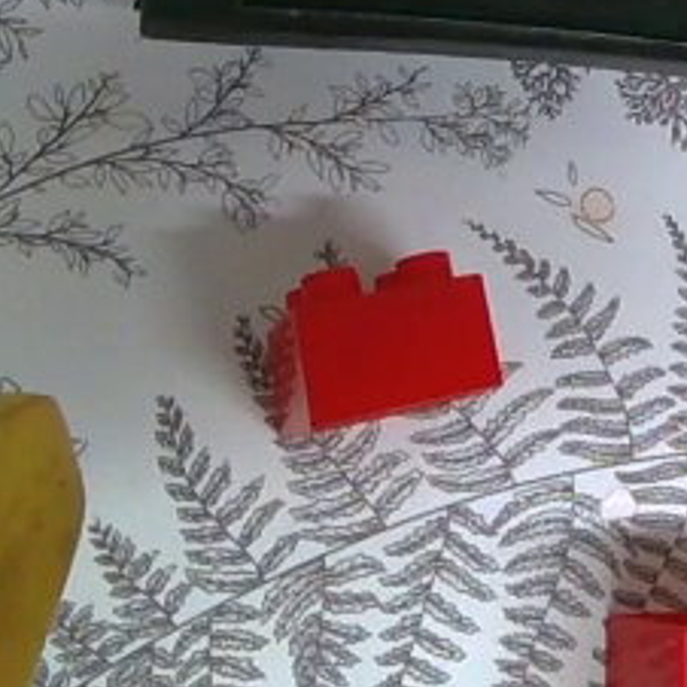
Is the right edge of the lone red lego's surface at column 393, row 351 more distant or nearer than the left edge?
more distant
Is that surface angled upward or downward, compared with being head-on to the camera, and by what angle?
up by 7 degrees
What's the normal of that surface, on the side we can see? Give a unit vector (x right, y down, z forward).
[0.15, -0.12, -0.98]
